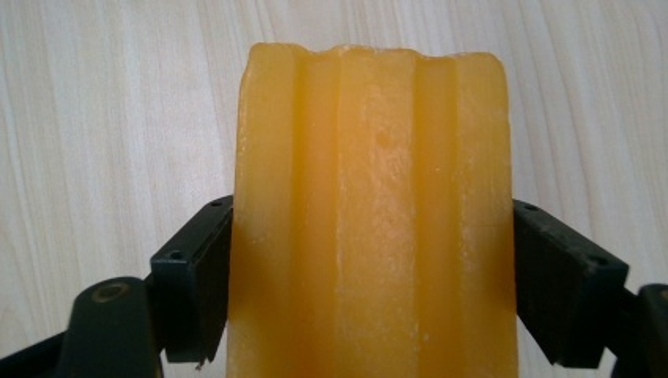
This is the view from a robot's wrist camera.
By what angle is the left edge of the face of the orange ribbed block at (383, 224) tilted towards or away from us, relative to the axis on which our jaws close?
2 degrees away.
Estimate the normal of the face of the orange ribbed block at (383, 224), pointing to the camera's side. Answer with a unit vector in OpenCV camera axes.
[-0.02, -0.10, -0.99]
